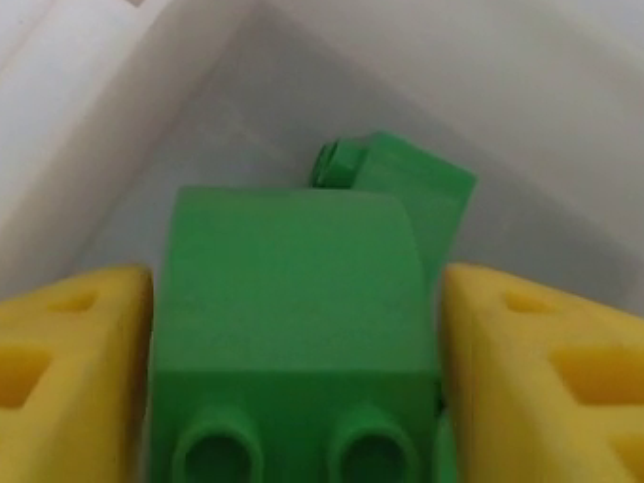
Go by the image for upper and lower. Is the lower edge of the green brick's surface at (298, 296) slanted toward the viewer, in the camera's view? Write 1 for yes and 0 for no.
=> 1
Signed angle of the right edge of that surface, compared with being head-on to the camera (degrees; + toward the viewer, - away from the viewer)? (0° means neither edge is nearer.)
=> -3
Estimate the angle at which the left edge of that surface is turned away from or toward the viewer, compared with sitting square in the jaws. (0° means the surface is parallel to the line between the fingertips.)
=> 3° toward the viewer
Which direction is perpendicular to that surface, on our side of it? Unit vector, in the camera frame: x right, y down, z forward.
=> x=0.07, y=-0.65, z=-0.76
